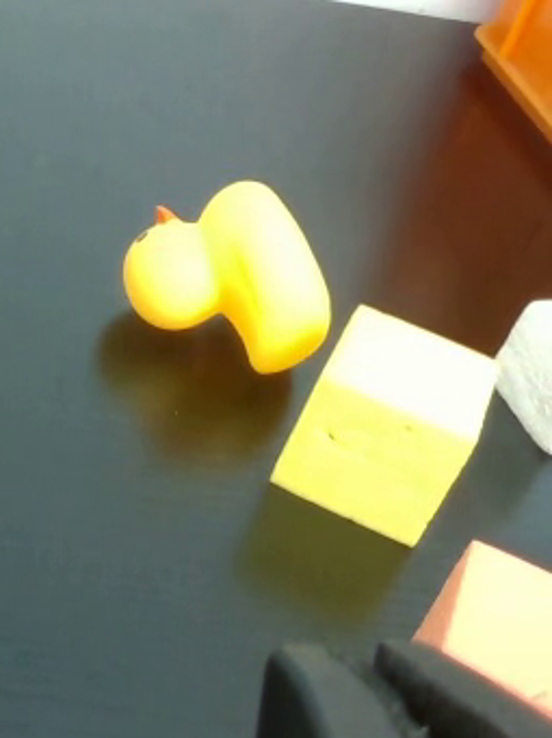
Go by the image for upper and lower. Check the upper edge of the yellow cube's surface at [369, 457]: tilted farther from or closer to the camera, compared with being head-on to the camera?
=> Closer.
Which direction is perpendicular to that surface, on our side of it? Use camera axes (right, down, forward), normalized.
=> (-0.26, 0.51, -0.82)
